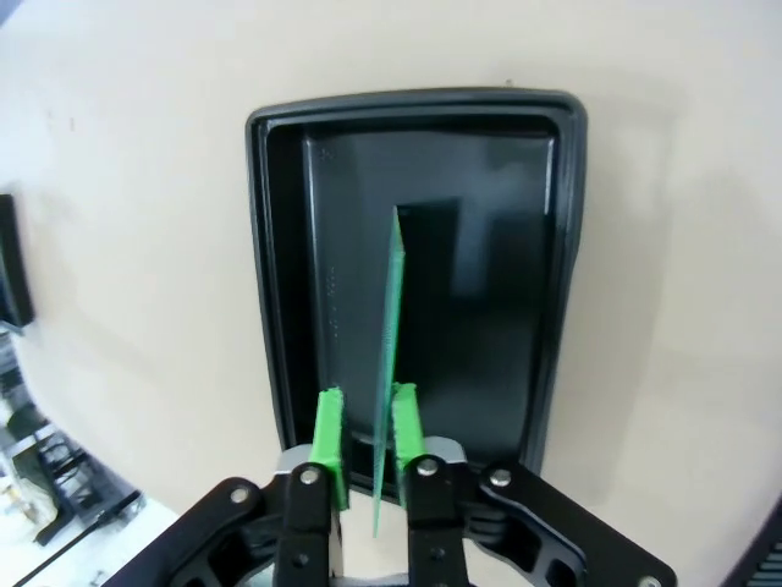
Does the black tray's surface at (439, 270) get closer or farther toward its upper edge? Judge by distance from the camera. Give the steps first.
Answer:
Normal (right, down, forward): (-0.41, 0.29, -0.86)
Result: Closer
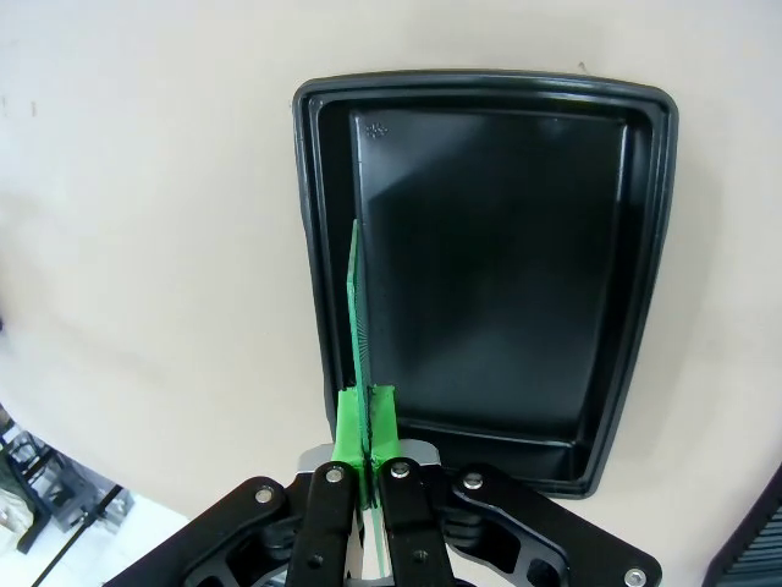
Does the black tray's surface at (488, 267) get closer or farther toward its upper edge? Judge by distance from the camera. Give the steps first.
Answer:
Normal (right, down, forward): (-0.28, 0.40, -0.87)
Result: Closer
